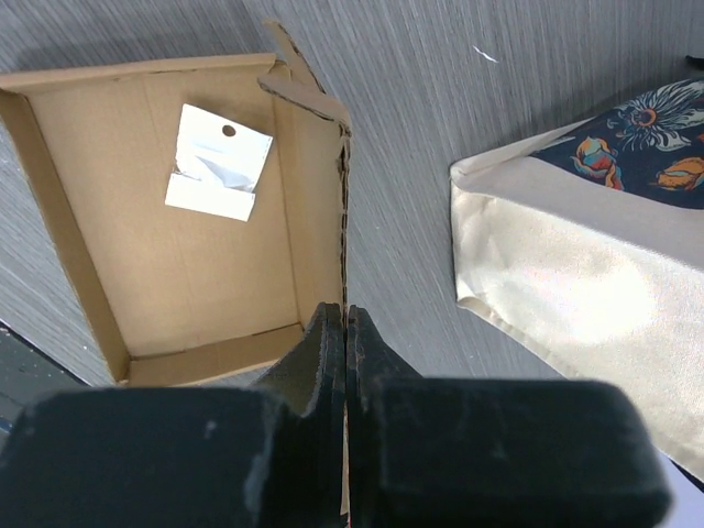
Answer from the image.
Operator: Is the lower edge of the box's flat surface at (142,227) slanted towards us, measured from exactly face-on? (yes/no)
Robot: No
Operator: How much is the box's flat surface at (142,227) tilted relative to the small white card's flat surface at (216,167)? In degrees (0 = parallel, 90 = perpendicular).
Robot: 5°
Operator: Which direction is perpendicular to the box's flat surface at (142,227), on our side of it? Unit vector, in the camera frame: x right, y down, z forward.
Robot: (0.33, 0.48, -0.82)
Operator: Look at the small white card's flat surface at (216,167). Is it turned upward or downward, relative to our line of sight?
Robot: Downward
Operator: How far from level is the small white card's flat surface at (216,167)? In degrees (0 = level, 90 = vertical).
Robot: 5°
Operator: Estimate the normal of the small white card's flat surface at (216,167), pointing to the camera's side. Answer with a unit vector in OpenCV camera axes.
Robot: (0.28, 0.54, -0.79)
